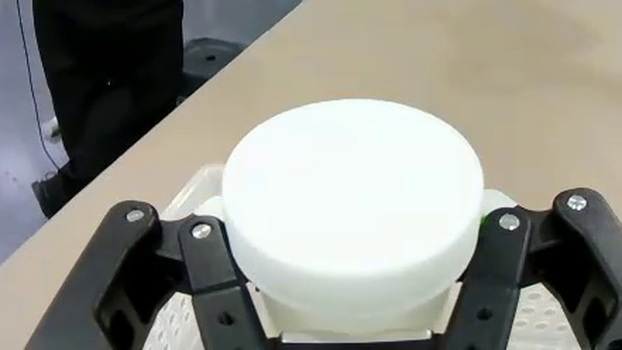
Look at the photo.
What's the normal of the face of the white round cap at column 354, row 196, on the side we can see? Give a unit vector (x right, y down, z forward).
x=-0.09, y=-0.69, z=-0.71
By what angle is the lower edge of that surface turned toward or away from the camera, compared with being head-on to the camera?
Toward by 41°.
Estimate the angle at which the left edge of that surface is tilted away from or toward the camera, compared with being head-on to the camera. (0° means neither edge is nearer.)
Away by 3°.
